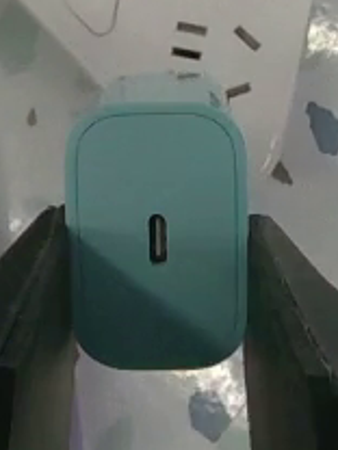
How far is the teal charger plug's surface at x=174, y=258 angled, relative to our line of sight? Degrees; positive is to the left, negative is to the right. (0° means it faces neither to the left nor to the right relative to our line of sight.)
1

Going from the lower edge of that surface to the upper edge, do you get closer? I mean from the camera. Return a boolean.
True

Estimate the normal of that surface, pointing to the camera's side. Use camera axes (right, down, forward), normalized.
x=-0.02, y=0.27, z=-0.96

